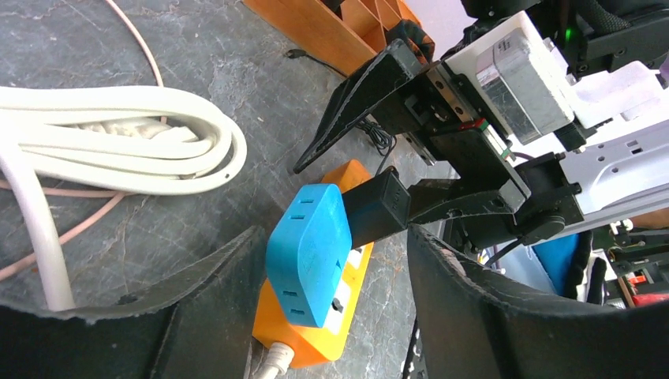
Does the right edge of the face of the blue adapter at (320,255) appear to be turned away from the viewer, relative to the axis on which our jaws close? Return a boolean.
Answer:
True
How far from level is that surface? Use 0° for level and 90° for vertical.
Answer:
24 deg
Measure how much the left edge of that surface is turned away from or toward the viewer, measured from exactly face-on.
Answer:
Toward the viewer by 64 deg
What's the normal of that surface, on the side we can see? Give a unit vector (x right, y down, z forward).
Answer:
x=0.92, y=-0.07, z=-0.39
